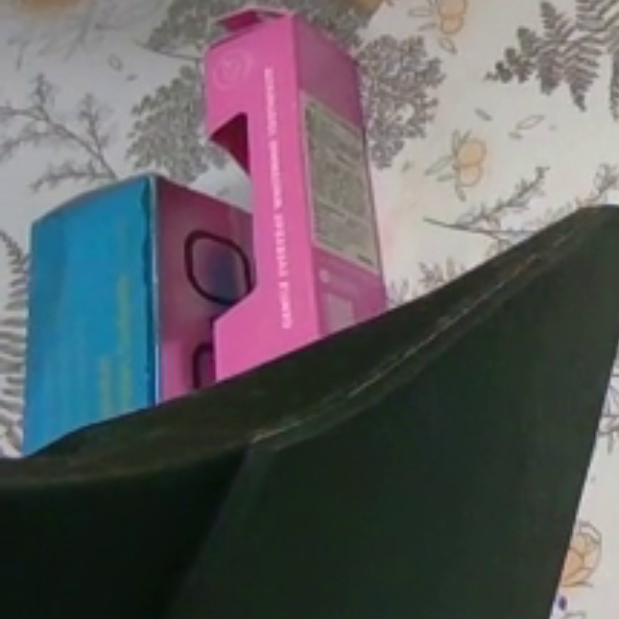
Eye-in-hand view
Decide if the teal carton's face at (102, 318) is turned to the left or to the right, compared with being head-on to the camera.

Left.

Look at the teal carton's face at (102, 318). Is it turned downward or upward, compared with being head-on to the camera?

Up.

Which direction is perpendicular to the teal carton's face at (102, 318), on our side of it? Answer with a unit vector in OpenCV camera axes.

[-0.57, -0.27, -0.77]

